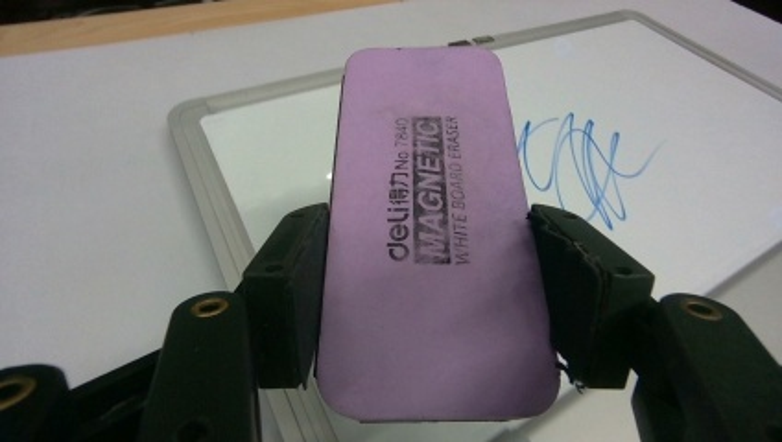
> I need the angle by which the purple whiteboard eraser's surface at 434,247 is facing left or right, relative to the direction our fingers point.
0 degrees.
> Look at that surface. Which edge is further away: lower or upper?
The upper edge.
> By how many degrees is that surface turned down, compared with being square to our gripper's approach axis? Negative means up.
-43
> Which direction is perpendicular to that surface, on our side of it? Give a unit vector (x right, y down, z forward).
x=0.00, y=-0.43, z=-0.90
